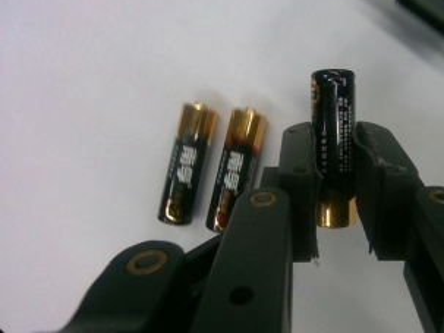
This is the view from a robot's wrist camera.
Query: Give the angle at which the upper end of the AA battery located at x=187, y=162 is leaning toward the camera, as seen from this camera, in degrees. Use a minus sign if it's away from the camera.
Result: 7
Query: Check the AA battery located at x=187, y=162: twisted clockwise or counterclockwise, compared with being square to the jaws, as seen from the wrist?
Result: clockwise
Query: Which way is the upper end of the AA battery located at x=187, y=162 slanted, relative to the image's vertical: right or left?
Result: right
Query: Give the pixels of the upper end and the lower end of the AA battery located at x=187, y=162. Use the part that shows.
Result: x=202, y=104 and x=172, y=224
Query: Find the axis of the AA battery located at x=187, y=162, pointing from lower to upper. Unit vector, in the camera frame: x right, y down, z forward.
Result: (0.23, -0.97, -0.10)
